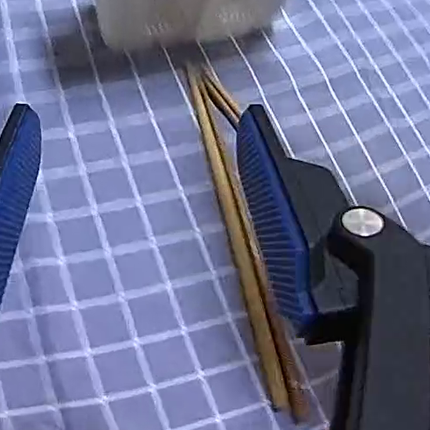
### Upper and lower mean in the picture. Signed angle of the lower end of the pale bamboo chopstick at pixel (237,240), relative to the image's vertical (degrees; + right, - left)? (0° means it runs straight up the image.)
15

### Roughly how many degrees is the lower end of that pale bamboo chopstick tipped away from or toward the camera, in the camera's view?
16° toward the camera

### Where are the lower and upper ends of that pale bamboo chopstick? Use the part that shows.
(282,410) and (188,66)

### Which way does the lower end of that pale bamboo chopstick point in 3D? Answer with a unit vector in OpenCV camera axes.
x=0.25, y=0.92, z=-0.30

